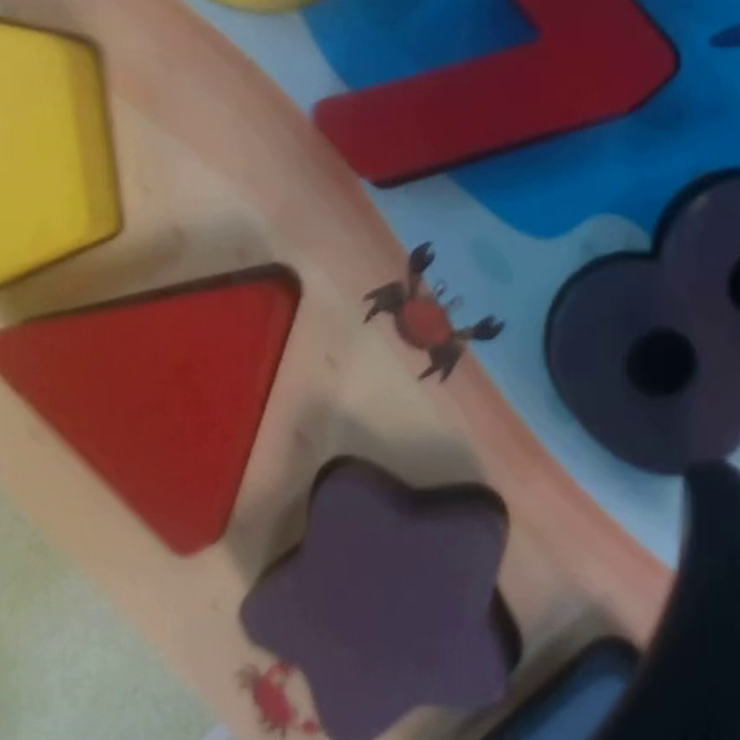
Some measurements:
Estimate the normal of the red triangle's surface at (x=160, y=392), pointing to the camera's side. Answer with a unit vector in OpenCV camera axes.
x=-0.18, y=0.18, z=-0.97
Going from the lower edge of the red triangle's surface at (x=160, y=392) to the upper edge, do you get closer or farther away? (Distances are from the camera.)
Closer.
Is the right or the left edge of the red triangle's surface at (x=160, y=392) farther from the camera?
Left.
